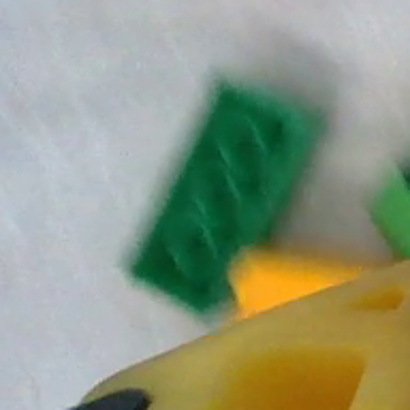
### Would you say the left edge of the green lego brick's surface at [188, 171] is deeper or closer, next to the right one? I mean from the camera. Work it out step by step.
Normal (right, down, forward): [-0.46, 0.10, -0.88]
Result: deeper

